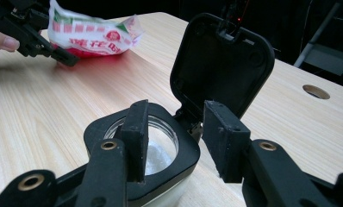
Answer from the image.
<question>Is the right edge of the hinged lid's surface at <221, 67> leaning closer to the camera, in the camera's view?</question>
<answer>Yes.</answer>
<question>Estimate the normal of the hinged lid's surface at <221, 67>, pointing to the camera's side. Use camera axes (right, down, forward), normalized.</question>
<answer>[-0.76, 0.14, -0.63]</answer>
